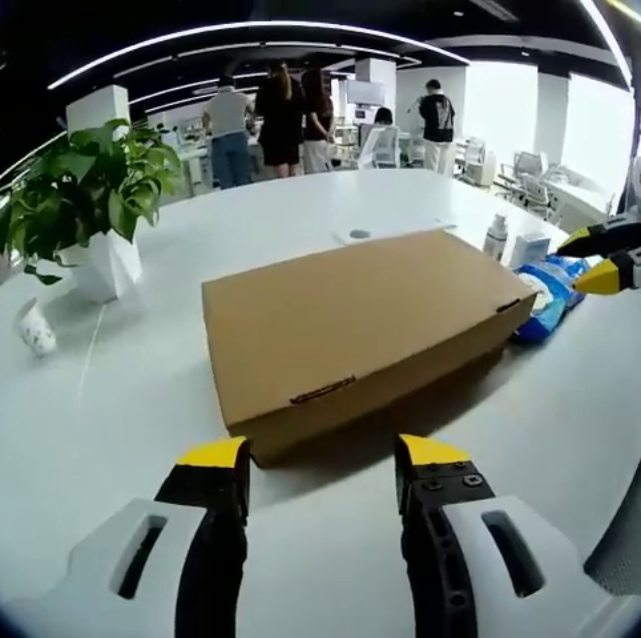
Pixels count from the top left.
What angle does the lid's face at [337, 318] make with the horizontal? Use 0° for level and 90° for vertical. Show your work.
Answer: Normal (right, down, forward): (-0.05, -0.74, -0.67)
Up: (-0.04, -0.75, -0.66)
Result: 1°.
